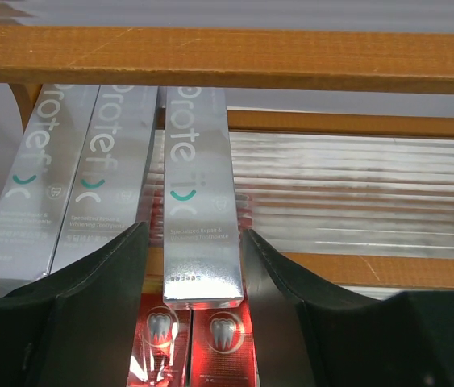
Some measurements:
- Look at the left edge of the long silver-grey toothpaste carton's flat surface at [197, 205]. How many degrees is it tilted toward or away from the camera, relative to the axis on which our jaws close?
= Away from the camera by 1°
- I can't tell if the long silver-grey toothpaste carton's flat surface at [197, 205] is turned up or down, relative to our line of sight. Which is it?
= Up
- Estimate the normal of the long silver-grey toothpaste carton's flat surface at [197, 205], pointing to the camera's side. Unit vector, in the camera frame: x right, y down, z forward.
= (0.04, -0.44, -0.90)
